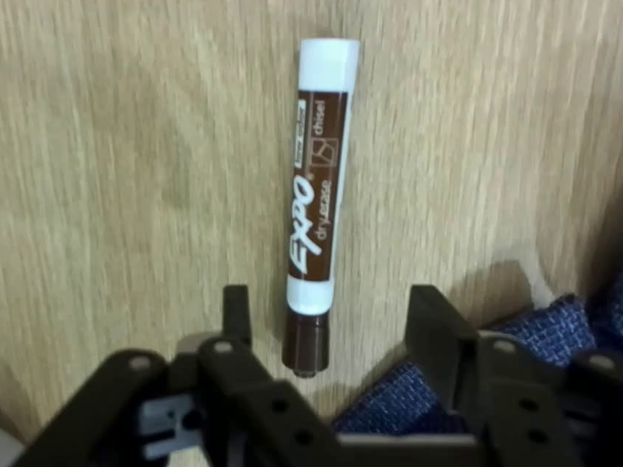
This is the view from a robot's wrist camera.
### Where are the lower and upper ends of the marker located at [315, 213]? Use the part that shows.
[302, 377] and [328, 39]

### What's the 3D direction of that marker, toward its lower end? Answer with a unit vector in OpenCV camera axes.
x=-0.07, y=0.95, z=0.32

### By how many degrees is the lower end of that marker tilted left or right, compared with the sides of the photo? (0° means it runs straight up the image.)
left by 4°

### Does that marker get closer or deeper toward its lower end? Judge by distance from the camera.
deeper

